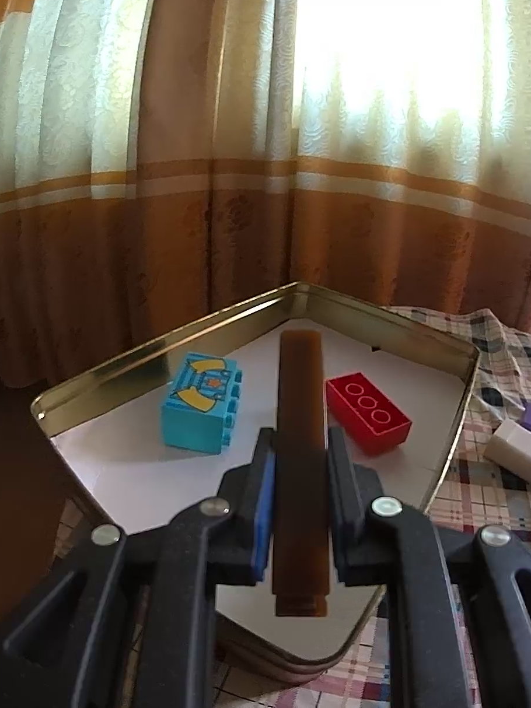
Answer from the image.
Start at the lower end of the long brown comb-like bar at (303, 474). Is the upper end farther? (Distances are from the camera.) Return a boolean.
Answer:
True
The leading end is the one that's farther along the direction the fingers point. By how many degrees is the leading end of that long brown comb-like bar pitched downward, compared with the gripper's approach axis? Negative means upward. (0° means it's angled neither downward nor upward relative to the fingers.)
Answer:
-39
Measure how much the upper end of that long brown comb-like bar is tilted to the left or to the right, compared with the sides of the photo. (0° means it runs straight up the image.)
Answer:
0°
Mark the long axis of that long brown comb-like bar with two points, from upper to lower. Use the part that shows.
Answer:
(304, 329) and (301, 617)
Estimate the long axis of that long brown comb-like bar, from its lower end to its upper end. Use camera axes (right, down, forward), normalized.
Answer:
x=0.07, y=-0.82, z=0.57
